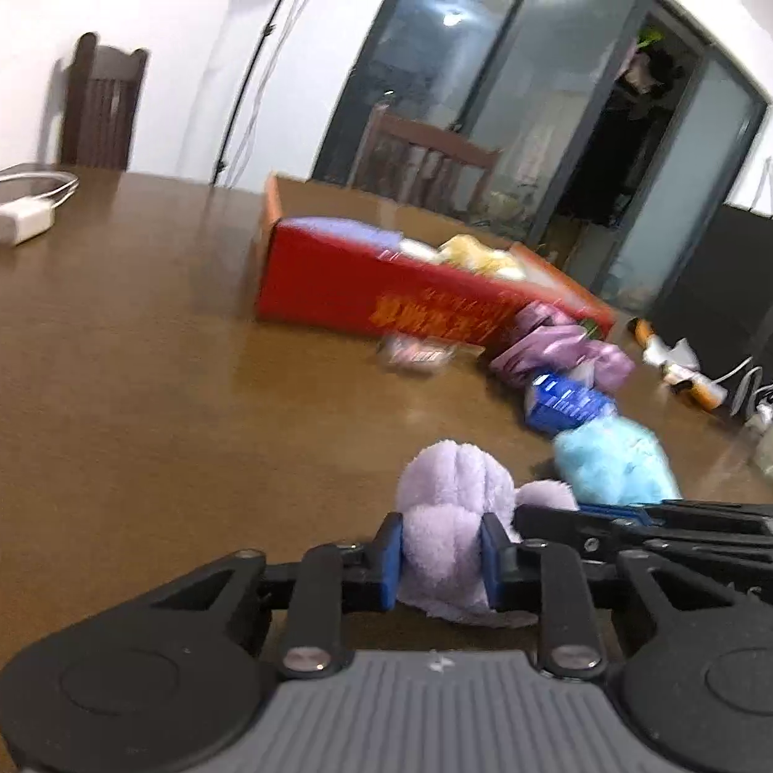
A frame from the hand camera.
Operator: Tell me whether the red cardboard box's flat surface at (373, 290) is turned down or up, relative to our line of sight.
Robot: Down.
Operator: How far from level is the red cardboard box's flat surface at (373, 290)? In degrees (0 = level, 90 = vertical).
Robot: 88°.
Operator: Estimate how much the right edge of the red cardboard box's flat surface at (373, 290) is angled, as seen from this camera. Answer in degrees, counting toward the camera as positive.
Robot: -13
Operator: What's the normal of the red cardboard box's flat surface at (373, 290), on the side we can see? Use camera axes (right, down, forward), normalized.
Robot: (0.24, 0.60, -0.77)
